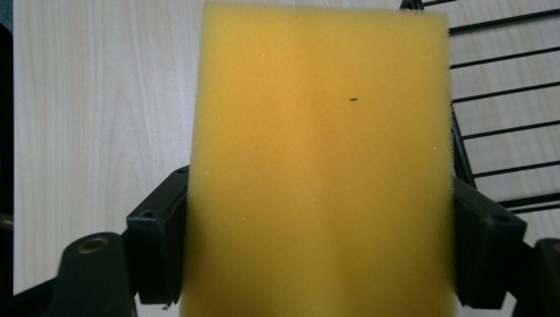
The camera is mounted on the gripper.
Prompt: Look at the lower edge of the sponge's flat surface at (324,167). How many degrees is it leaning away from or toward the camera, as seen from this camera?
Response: toward by 1 degree

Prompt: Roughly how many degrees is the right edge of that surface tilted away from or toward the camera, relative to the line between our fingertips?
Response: 0 degrees

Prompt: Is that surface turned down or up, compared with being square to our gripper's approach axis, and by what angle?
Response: up by 21 degrees

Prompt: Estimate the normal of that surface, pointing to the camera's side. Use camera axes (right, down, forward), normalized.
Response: (0.01, -0.05, -1.00)

